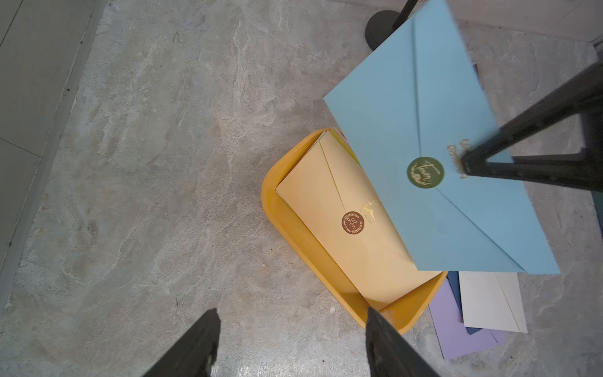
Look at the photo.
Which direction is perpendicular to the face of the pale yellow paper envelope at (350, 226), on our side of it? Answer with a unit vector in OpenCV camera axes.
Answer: (-0.30, 0.15, -0.94)
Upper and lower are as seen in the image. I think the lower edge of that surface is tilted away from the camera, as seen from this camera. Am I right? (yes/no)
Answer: Yes
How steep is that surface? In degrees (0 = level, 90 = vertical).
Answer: 37°
